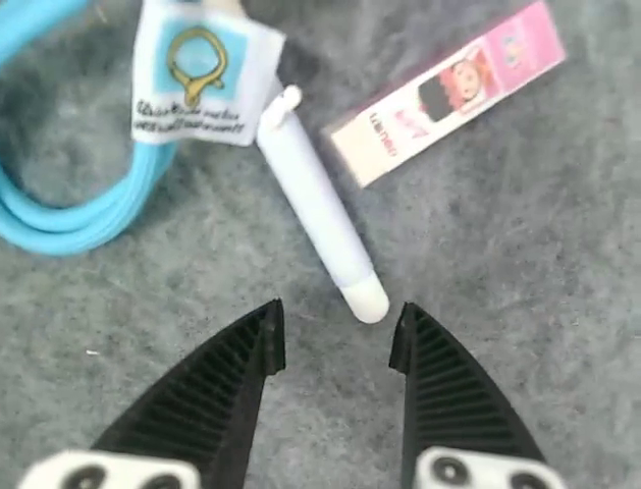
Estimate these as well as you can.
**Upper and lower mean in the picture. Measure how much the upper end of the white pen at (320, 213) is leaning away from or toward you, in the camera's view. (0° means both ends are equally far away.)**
Toward by 14 degrees.

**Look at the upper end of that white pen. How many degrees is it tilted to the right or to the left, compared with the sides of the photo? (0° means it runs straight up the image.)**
Left by 27 degrees.

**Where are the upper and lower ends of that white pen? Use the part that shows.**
(262, 99) and (376, 322)

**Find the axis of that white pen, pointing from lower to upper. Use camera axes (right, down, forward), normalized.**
x=-0.44, y=-0.85, z=-0.29

